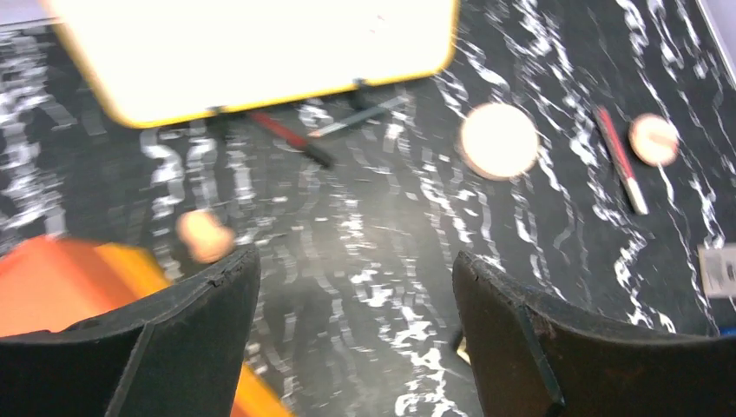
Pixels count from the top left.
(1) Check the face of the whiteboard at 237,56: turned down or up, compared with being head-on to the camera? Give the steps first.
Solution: Normal (right, down, forward): x=0.25, y=0.63, z=-0.74
Result: down
